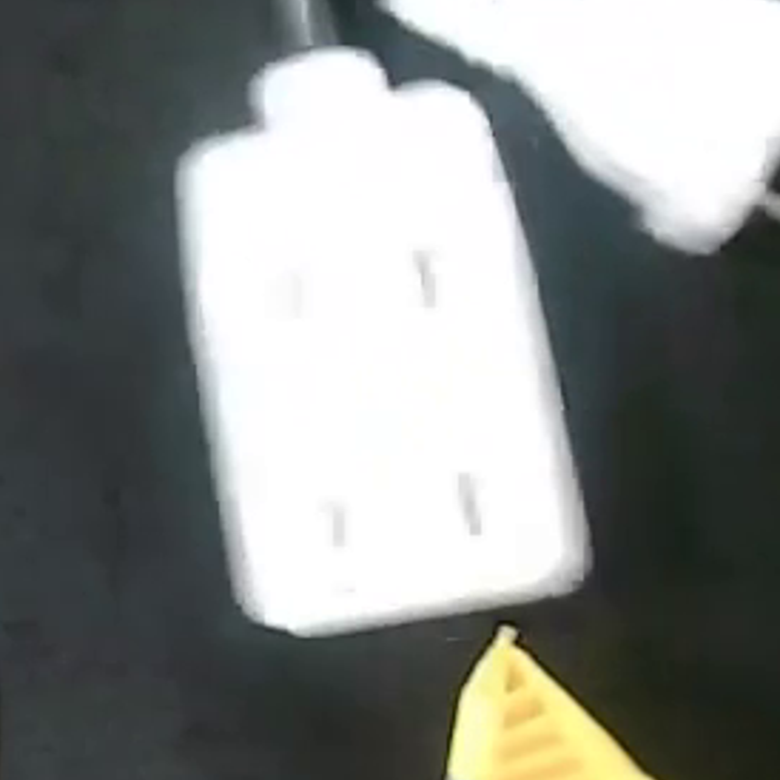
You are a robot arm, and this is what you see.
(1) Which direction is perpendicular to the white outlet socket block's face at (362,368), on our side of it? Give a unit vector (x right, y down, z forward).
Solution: [-0.01, -0.12, -0.99]
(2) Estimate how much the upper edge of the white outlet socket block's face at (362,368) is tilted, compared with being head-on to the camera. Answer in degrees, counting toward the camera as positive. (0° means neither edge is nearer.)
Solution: -8
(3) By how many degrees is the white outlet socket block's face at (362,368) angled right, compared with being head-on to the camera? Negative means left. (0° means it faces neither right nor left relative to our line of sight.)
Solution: -1
